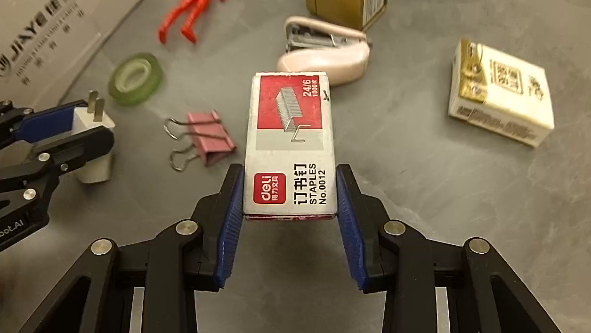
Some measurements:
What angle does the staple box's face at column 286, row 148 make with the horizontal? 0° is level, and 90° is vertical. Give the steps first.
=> Normal (right, down, forward): x=0.01, y=-0.30, z=-0.95
Up: x=-0.09, y=-0.37, z=-0.92
Result: 7°.
